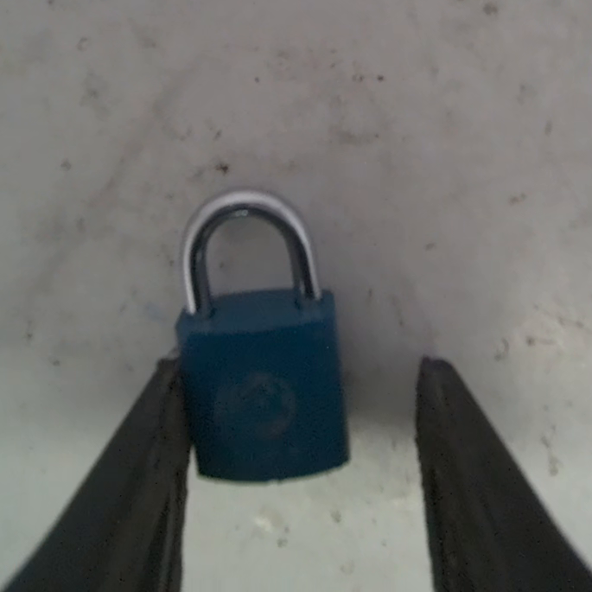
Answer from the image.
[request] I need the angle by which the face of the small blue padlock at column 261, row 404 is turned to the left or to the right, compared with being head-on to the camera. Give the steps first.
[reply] Normal (right, down, forward): (-0.01, 0.43, -0.90)
Result: Left by 4°
